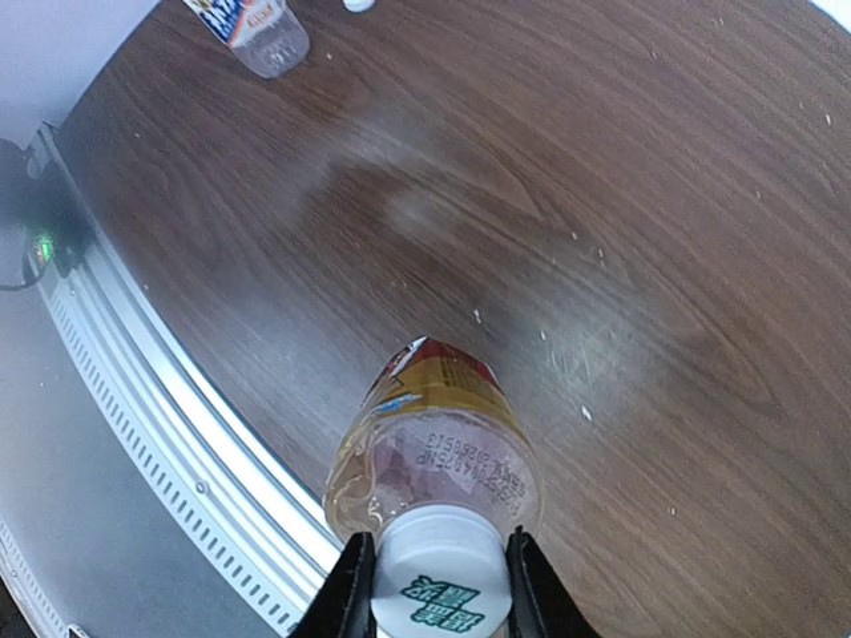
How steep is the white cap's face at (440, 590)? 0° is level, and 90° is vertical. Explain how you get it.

Normal (right, down, forward): (0.01, -0.04, -1.00)
Up: (-0.19, -0.13, -0.97)
Result: 13°

